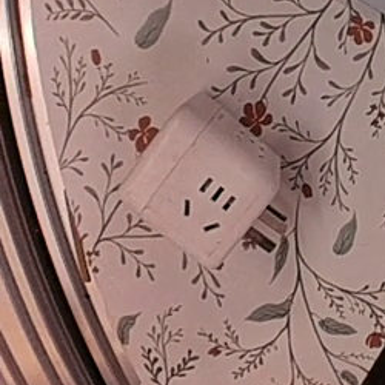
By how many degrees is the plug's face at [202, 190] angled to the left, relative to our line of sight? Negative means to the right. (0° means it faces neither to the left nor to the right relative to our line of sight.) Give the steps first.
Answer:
Normal (right, down, forward): (-0.16, 0.28, -0.95)
Result: 8
